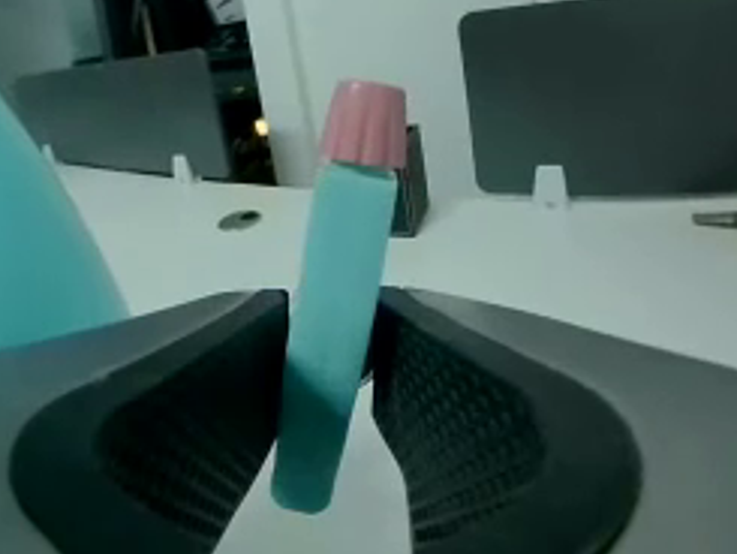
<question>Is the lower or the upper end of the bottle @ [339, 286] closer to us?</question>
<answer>Upper</answer>
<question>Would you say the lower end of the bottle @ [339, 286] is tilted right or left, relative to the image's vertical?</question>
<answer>Left</answer>
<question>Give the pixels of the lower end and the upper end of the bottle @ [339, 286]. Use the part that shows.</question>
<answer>[293, 510] and [374, 83]</answer>
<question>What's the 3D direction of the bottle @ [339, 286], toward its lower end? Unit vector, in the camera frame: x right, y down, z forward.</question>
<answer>x=-0.18, y=0.90, z=0.39</answer>
